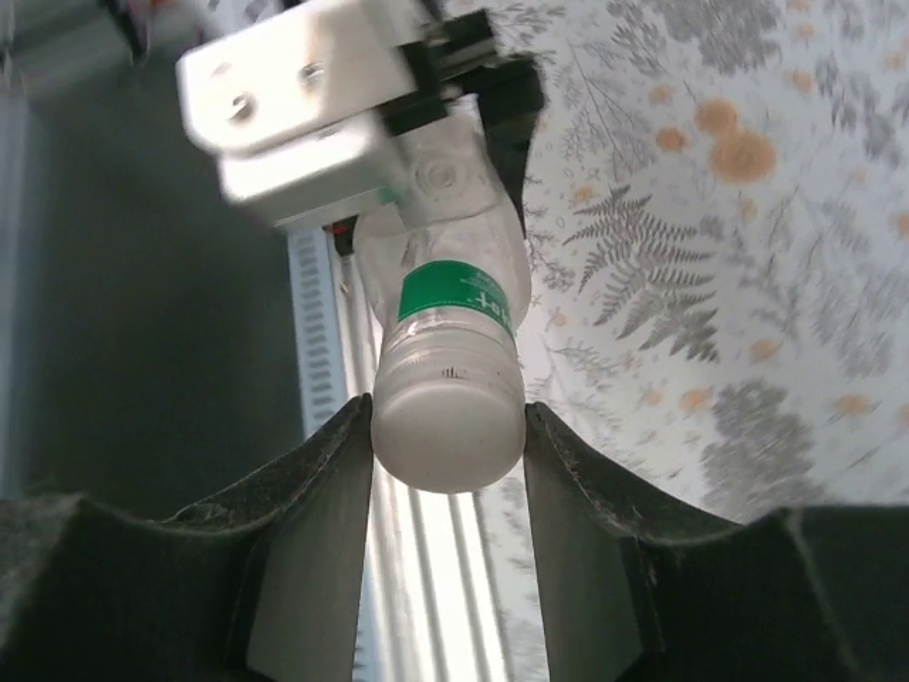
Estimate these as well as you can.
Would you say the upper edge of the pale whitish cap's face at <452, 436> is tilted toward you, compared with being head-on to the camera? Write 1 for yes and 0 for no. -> 1
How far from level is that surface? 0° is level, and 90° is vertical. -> 50 degrees.
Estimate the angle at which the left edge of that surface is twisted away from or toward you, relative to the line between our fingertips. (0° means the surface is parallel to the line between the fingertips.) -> Toward by 2 degrees.
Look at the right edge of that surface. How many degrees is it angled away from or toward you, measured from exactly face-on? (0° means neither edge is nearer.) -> Away by 1 degree.
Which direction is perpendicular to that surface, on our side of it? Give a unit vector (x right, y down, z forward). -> x=0.02, y=0.52, z=-0.86
